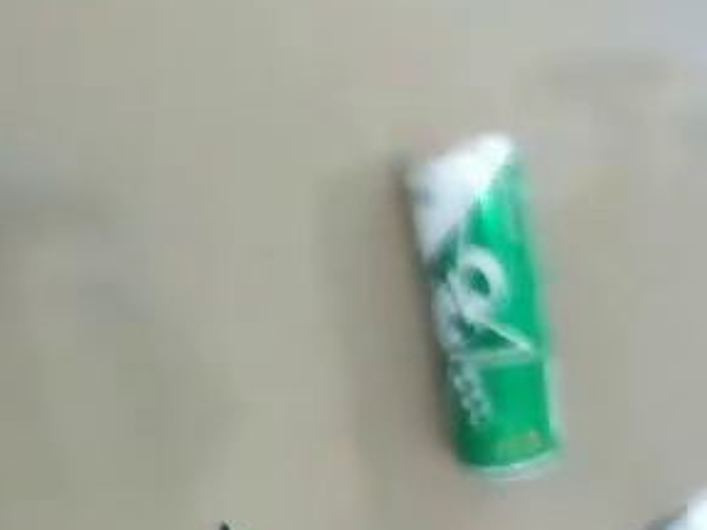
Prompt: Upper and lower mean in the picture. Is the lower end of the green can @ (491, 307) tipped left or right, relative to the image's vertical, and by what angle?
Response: 9 degrees right

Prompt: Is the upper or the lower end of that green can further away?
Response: lower

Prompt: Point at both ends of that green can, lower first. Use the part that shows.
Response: (511, 475) and (459, 141)

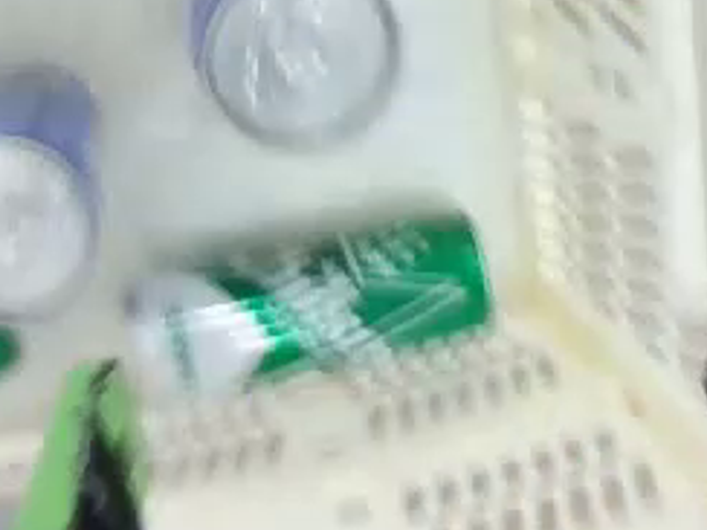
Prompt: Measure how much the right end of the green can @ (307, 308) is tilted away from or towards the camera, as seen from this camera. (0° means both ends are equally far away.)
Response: 7 degrees away

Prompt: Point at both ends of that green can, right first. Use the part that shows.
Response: (485, 268) and (128, 344)

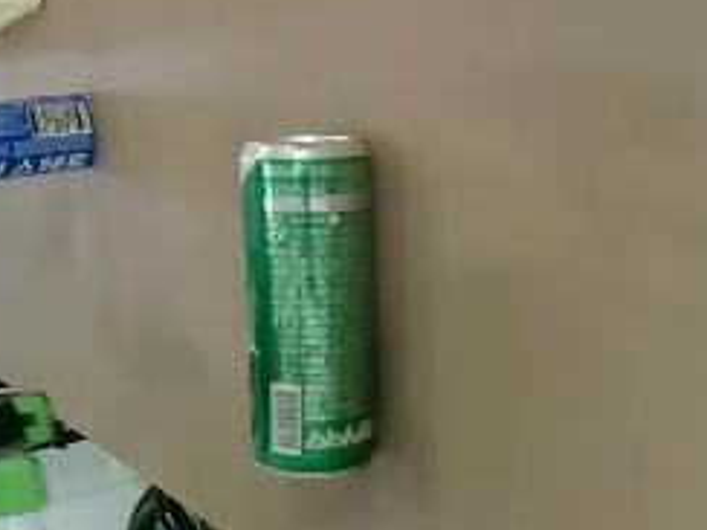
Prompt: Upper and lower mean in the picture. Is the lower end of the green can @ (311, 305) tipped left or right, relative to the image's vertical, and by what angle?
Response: 4 degrees right

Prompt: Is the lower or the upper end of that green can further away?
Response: lower

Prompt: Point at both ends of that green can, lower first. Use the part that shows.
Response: (320, 473) and (295, 136)

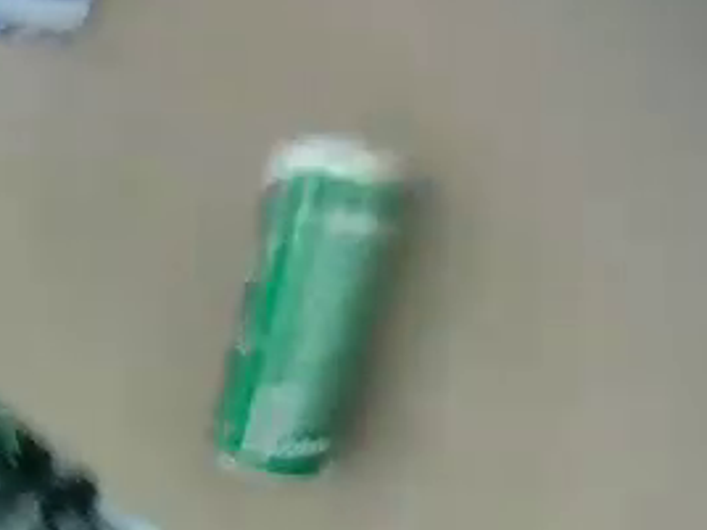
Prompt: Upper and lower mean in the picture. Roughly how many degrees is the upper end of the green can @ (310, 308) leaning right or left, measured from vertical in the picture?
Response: 14 degrees right

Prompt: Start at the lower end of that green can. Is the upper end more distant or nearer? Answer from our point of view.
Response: nearer

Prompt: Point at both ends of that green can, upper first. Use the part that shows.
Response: (346, 139) and (265, 475)

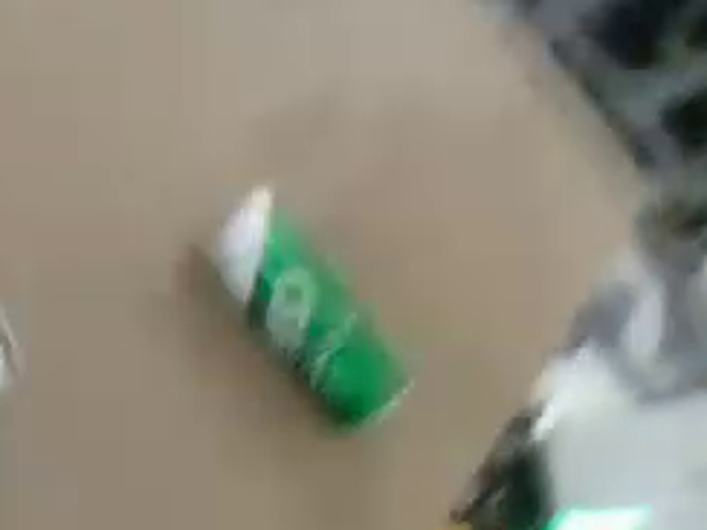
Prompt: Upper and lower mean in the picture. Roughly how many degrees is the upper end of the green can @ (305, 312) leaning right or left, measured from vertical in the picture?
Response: 38 degrees left

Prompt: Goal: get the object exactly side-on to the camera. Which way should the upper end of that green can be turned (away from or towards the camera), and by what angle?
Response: turn it 6 degrees away from the camera

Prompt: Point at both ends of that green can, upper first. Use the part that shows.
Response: (224, 212) and (383, 415)

